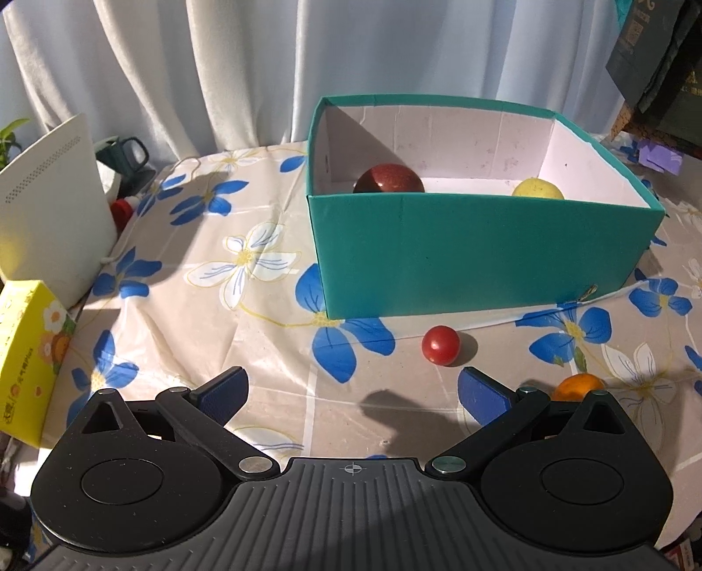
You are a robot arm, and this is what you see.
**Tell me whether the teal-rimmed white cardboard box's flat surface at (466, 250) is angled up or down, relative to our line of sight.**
down

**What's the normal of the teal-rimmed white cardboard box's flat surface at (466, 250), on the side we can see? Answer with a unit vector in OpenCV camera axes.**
x=0.03, y=0.75, z=-0.66

